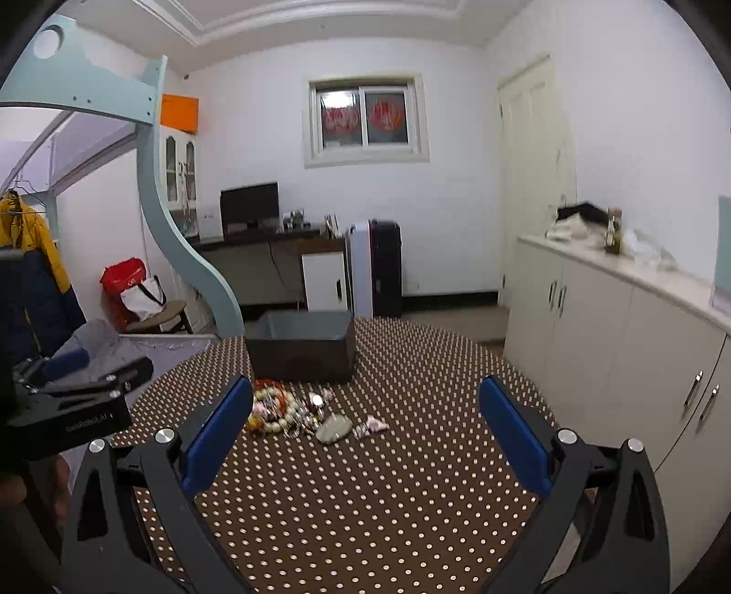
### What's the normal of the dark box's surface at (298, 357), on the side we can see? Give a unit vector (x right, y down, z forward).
x=-0.05, y=0.32, z=-0.95

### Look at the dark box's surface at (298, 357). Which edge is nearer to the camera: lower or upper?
The upper edge.

